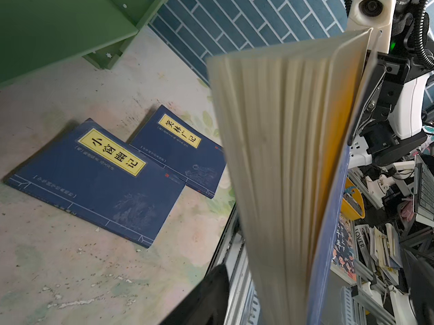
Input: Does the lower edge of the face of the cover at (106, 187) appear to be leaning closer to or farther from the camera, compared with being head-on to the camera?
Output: Closer.
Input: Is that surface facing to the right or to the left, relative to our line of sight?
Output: Right.
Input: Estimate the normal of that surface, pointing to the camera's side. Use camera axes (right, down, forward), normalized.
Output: (0.55, -0.41, -0.73)
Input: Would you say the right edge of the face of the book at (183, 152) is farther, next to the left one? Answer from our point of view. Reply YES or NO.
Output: YES
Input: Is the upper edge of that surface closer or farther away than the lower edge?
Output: Farther away.
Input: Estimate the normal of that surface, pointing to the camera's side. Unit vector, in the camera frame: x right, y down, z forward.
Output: (0.55, -0.42, -0.72)
